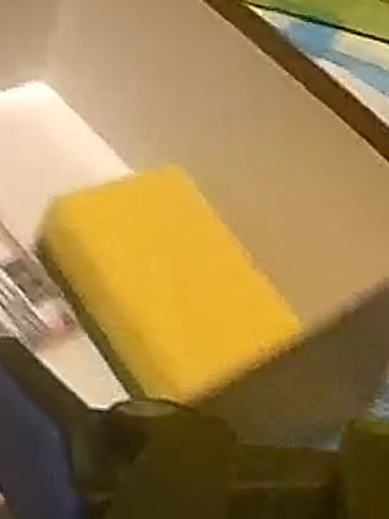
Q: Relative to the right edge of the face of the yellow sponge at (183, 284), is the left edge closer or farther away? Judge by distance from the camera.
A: closer
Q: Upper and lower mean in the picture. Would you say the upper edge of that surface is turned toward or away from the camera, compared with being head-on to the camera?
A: away from the camera
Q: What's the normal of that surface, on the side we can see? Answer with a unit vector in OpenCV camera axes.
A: [0.28, -0.63, -0.72]
